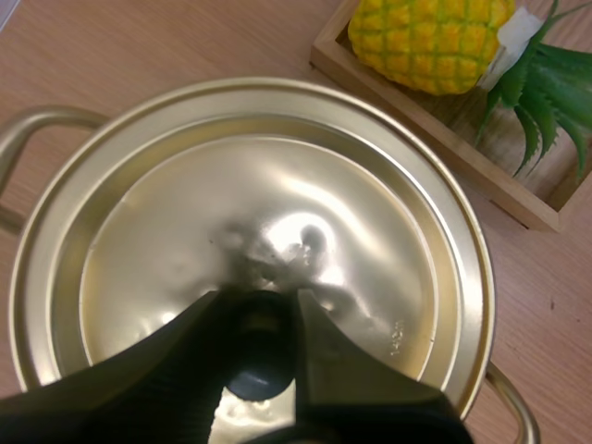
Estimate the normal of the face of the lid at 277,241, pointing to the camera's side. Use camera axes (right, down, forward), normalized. [0.02, 0.06, -1.00]
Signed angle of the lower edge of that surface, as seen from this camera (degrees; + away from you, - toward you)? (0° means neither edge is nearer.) 7
